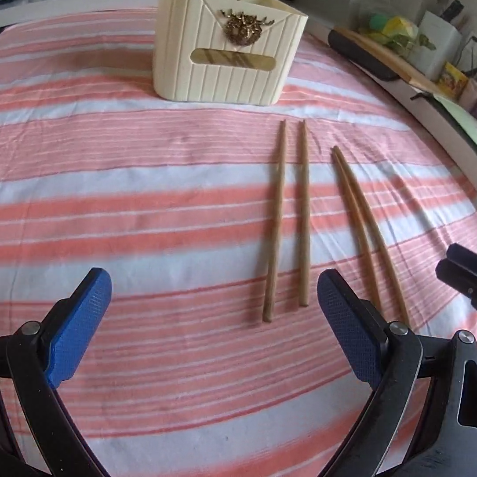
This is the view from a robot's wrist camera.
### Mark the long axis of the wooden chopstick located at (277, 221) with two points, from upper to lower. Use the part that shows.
(283, 120) and (265, 322)

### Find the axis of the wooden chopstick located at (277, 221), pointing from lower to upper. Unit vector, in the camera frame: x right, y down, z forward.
[0.16, -0.82, 0.55]

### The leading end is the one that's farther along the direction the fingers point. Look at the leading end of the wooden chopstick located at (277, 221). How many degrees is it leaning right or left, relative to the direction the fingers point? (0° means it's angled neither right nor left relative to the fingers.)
right by 15°

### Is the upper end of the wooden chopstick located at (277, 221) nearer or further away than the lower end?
further away

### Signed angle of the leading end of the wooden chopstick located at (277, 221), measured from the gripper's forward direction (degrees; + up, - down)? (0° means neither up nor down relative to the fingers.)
33

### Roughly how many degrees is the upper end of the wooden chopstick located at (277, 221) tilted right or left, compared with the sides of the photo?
right by 5°

